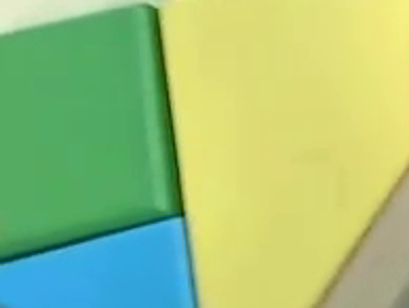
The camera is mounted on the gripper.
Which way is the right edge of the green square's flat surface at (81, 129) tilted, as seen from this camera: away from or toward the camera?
Toward the camera
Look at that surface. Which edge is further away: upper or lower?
The upper edge
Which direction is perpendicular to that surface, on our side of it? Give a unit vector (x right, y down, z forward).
x=-0.47, y=-0.25, z=-0.85
